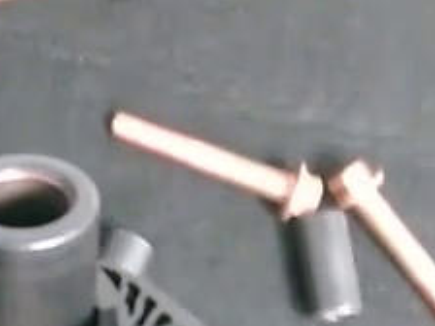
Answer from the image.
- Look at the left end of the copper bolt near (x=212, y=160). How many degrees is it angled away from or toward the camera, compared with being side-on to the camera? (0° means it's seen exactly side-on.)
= toward by 10 degrees
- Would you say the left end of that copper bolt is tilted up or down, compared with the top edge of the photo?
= up
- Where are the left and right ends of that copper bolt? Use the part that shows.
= (x=110, y=121) and (x=320, y=202)
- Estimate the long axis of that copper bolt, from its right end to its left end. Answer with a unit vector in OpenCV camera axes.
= x=-0.92, y=-0.36, z=-0.17
